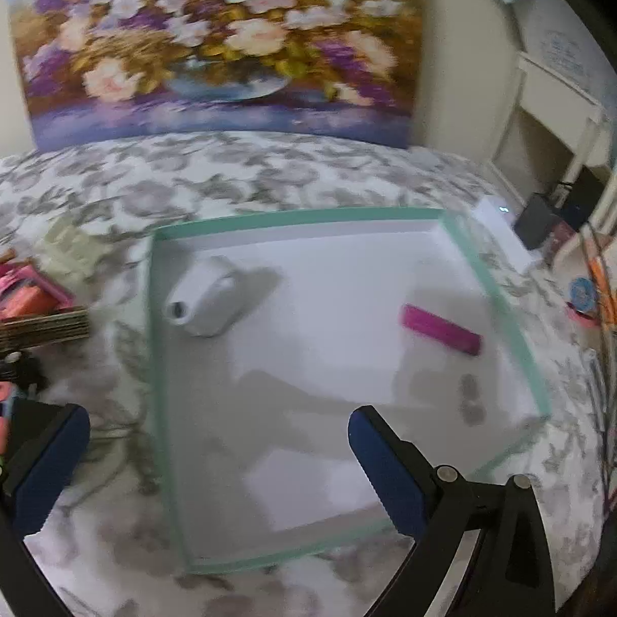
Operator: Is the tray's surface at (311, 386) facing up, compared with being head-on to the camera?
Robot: yes
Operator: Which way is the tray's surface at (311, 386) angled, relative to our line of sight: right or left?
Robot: right
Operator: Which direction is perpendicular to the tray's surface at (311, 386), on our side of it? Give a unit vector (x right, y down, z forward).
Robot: x=0.21, y=-0.54, z=-0.82
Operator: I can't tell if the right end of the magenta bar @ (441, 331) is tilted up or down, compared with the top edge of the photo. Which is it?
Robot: down
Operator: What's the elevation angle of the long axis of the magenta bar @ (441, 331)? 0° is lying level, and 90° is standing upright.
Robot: 1 degree
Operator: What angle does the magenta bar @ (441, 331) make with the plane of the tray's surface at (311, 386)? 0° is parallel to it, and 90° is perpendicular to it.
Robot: 2 degrees
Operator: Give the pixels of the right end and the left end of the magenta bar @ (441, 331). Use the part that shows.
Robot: (481, 350) and (400, 312)
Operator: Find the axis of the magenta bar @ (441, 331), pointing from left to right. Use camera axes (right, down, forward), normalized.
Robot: x=0.93, y=0.36, z=-0.03
